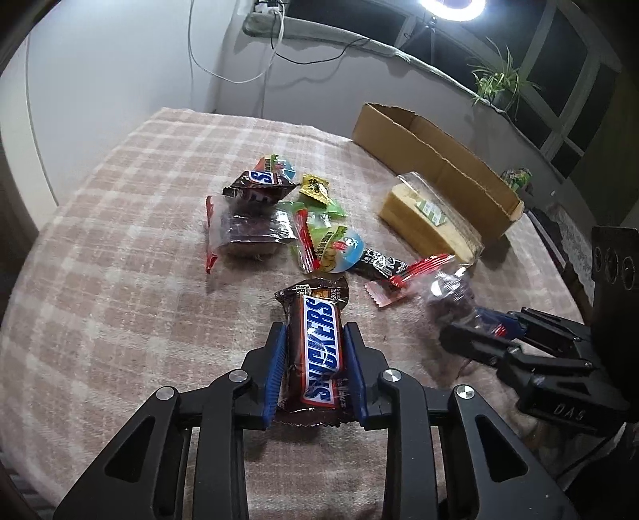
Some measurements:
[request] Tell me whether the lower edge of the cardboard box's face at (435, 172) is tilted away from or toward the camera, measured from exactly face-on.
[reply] Away
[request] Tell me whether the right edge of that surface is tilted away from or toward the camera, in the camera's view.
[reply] Toward
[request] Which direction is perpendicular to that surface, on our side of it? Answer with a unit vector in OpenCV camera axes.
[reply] [-0.77, 0.42, -0.48]
